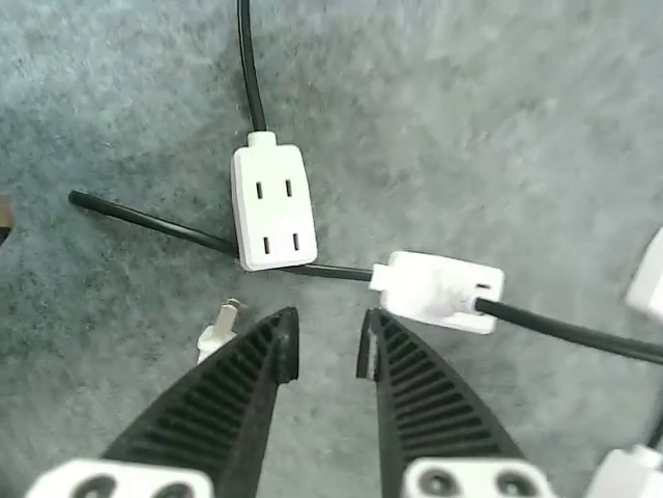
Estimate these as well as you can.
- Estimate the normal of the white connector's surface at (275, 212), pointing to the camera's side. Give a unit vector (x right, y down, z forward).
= x=0.28, y=-0.11, z=-0.95
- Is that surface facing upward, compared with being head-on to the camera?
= Yep
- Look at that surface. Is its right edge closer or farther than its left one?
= Farther
